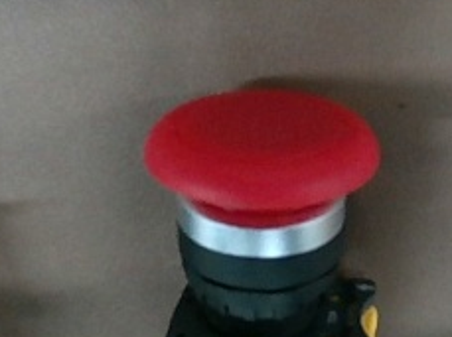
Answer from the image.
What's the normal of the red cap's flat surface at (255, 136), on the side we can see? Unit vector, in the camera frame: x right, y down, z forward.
(-0.06, -0.83, -0.56)
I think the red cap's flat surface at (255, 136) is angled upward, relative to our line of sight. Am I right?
yes
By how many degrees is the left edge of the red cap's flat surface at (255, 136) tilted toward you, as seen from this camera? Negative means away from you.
-5
